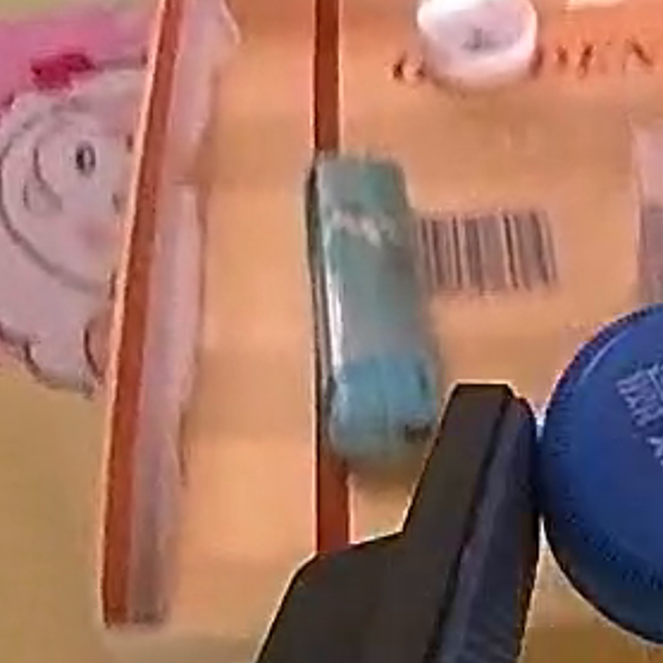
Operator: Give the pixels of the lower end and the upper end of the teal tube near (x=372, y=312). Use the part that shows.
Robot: (x=387, y=470) and (x=361, y=152)
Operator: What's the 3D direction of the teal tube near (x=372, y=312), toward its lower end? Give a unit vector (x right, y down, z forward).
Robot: x=0.03, y=0.71, z=-0.70
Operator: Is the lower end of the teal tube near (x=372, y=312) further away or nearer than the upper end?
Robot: Nearer.
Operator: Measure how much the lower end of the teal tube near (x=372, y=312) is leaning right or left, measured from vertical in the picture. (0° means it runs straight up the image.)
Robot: 5° right.
